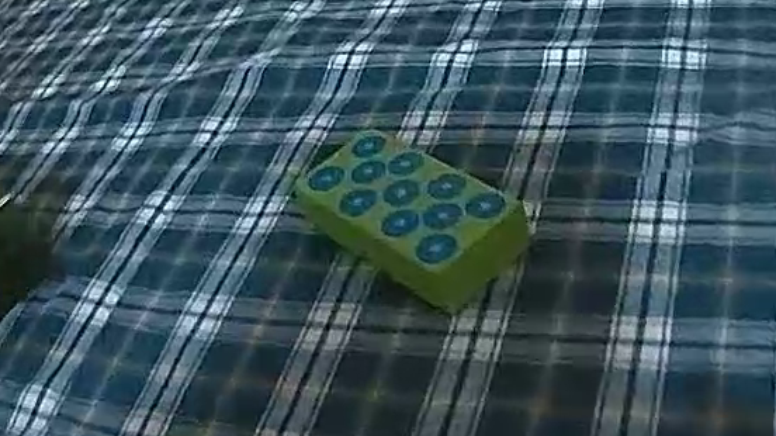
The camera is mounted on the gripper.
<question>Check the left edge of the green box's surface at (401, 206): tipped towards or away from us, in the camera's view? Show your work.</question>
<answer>Normal (right, down, forward): [-0.26, -0.71, -0.65]
Result: away</answer>
